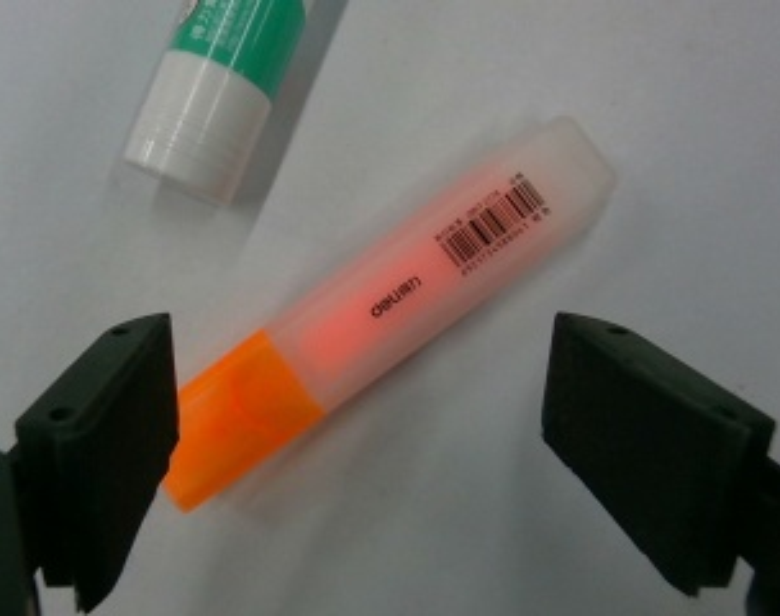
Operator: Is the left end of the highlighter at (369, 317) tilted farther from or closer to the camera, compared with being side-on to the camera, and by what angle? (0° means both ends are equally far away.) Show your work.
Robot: Ends: left (154, 472); right (598, 150)
Axis, right to left (right, down, forward): (-0.81, 0.59, -0.05)
Result: closer by 1 degree
